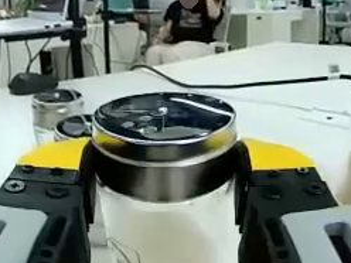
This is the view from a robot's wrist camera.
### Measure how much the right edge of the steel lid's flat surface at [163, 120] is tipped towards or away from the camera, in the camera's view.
1° towards

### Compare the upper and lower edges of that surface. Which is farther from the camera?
upper

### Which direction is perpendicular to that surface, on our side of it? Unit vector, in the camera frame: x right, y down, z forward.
(0.00, -0.88, -0.48)

